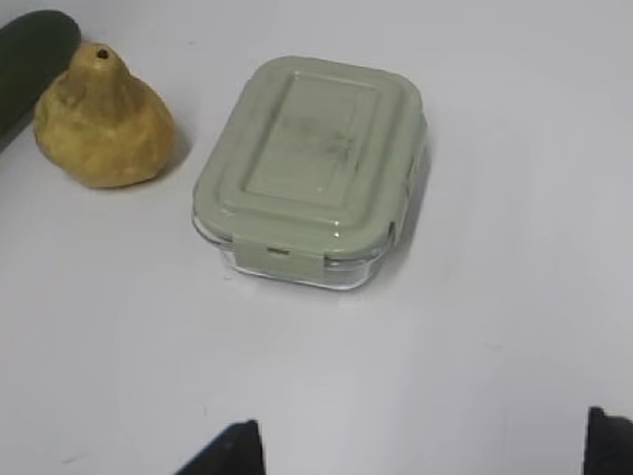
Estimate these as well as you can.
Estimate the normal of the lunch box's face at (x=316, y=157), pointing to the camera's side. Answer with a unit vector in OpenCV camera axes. [-0.04, -0.62, -0.78]
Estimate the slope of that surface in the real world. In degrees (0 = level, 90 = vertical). 1 degree.
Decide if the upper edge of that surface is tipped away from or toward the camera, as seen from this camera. Away from the camera.
